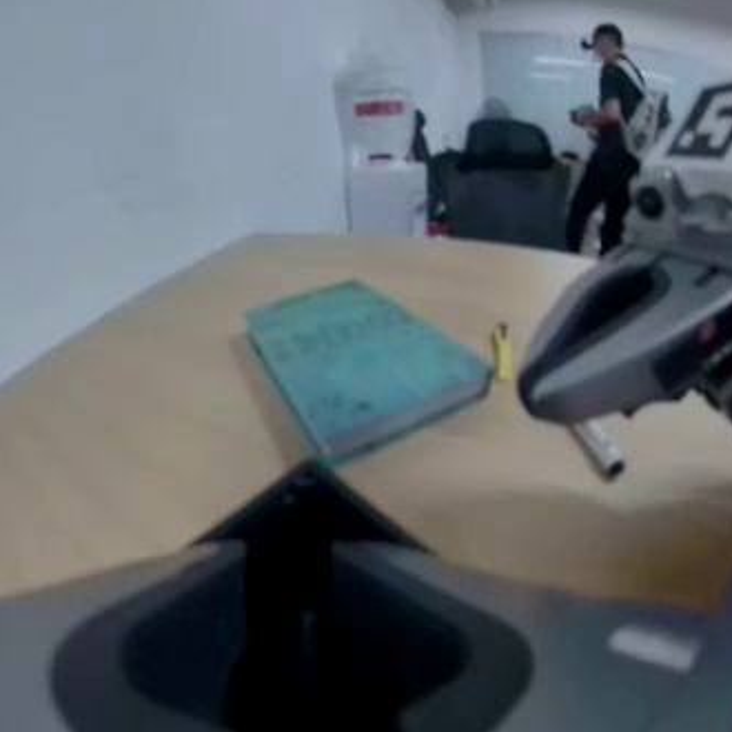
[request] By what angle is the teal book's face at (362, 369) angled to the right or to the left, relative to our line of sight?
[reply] left by 2 deg
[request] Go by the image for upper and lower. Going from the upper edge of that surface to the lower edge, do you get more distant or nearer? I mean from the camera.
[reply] nearer
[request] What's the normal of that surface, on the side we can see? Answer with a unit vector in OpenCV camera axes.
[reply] [-0.02, -0.80, -0.61]
